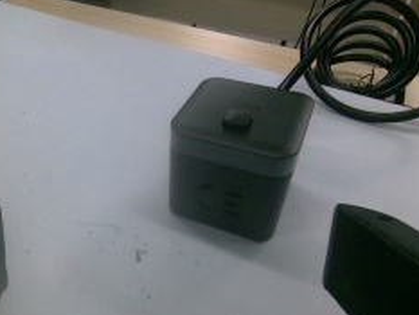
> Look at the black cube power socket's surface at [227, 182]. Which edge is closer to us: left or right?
The right edge
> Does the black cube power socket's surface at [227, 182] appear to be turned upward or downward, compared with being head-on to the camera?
Downward
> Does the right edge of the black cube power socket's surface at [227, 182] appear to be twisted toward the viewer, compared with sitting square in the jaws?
Yes
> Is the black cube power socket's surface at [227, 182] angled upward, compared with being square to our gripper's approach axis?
No
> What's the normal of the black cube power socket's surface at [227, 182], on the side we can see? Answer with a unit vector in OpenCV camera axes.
[-0.31, 0.55, -0.77]
